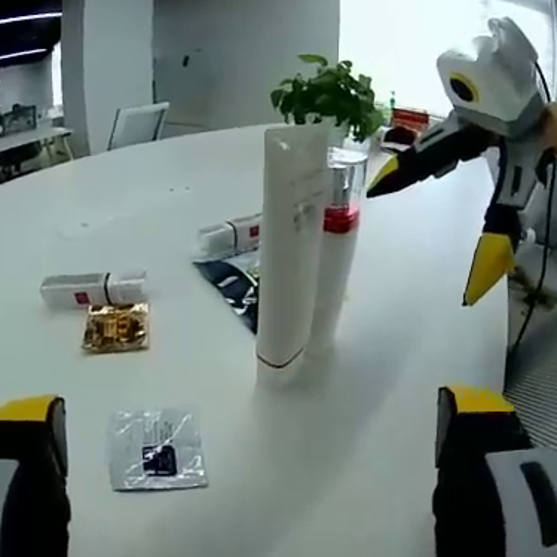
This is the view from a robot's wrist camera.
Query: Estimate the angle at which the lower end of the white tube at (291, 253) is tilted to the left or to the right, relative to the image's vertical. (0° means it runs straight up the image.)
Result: to the left by 5°
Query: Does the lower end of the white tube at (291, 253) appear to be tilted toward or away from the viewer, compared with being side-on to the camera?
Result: away from the viewer
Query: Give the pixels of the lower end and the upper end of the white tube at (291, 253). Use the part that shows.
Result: (276, 381) and (301, 123)
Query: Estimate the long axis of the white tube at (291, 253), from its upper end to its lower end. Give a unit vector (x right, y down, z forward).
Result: x=-0.07, y=0.85, z=0.52
